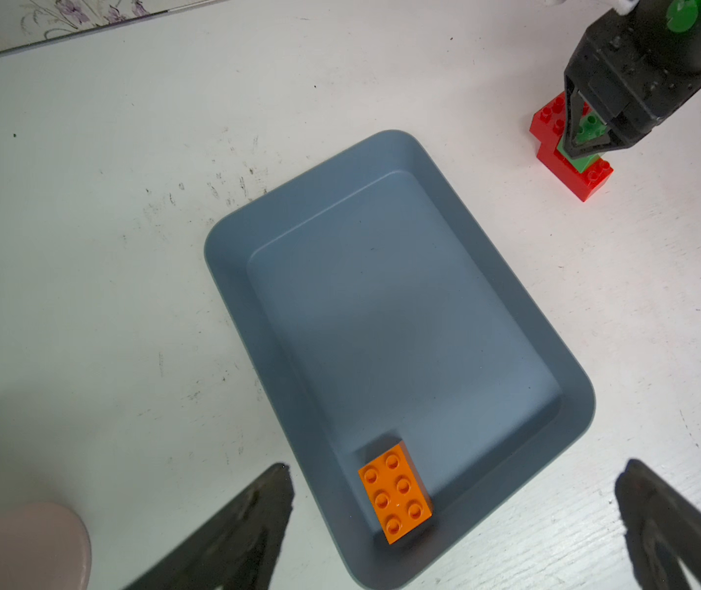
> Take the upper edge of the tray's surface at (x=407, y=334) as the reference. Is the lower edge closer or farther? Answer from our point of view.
Closer
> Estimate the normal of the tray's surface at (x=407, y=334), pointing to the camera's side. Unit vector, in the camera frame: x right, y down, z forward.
x=-0.28, y=-0.29, z=-0.92
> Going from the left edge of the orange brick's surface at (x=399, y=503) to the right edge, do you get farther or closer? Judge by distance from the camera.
Closer
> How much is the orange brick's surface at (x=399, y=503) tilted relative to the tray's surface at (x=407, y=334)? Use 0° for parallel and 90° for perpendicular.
1°
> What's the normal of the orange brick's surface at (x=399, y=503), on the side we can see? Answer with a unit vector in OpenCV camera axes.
x=-0.29, y=-0.28, z=-0.91
